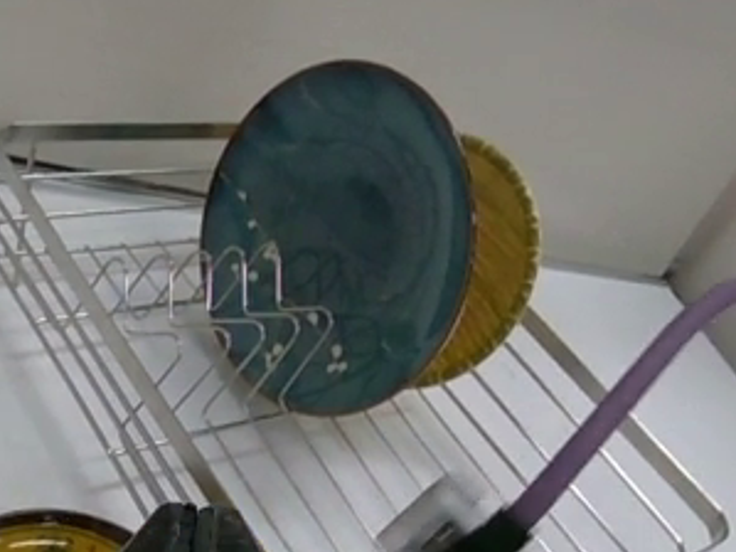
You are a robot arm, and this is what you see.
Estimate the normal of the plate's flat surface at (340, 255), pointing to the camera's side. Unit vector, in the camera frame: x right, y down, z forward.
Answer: [-0.62, 0.03, -0.78]
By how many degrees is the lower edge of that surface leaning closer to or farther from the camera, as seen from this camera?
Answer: 1 degree farther
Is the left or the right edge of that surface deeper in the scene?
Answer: left
